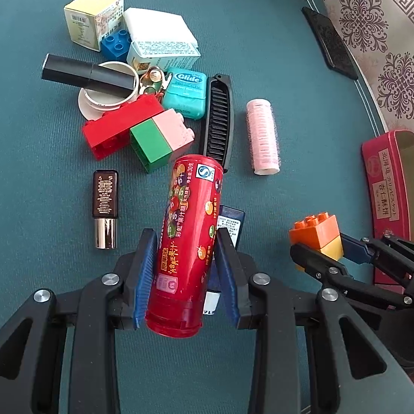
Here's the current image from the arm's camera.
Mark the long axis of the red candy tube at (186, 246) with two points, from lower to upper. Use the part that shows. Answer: (173, 337) and (198, 154)
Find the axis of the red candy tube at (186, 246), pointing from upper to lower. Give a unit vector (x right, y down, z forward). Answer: [-0.12, 0.98, -0.13]
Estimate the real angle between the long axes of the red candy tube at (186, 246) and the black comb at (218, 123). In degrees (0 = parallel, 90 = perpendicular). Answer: 2°.
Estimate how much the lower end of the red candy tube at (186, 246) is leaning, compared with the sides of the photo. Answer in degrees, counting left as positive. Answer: 8
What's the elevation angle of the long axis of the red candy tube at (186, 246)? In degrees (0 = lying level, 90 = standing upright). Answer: 1°.
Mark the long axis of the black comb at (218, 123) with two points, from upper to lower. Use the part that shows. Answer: (219, 74) and (215, 172)
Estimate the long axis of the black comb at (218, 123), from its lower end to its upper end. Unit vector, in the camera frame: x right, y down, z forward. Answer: [0.08, -0.99, 0.14]
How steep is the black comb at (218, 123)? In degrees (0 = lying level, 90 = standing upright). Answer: 0°.
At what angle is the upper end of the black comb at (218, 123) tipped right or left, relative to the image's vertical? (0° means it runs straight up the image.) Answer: 3° right.
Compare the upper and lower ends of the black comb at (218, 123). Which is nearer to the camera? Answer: The lower end.
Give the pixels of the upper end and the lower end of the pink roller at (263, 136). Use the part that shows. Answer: (255, 99) and (269, 174)
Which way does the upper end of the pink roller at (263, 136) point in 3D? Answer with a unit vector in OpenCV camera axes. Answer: [-0.06, -0.99, 0.12]
